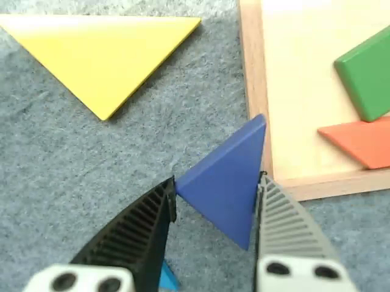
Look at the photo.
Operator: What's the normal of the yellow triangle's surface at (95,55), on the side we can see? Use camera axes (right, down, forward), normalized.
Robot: (-0.01, 0.34, -0.94)
